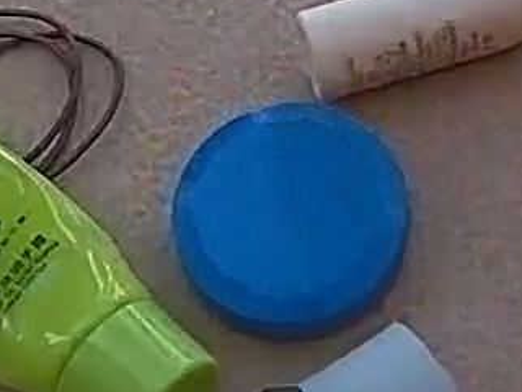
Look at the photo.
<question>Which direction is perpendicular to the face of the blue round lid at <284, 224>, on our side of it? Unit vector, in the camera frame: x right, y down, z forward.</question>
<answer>x=-0.12, y=-0.37, z=-0.92</answer>
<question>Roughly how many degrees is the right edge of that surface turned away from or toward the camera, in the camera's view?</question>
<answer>6° toward the camera</answer>
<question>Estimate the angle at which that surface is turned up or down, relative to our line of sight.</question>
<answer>20° up</answer>
